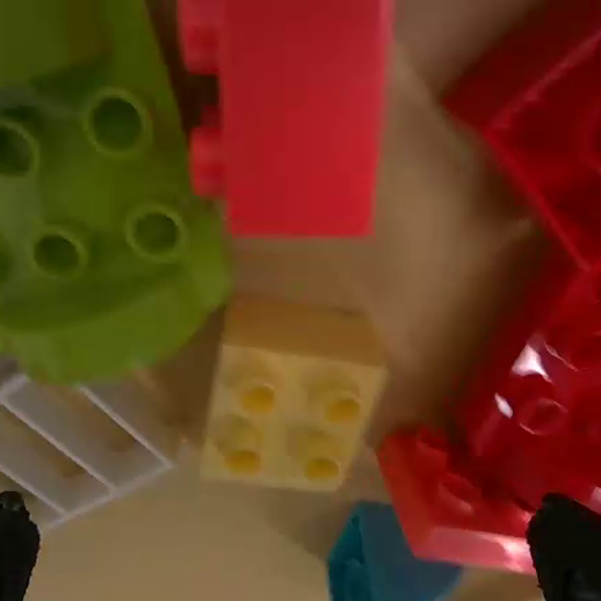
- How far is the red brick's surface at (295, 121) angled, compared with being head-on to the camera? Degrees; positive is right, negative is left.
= 4
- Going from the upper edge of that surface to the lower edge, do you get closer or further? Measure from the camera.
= Further.
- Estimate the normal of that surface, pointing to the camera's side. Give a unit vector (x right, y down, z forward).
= [0.07, 0.47, -0.88]
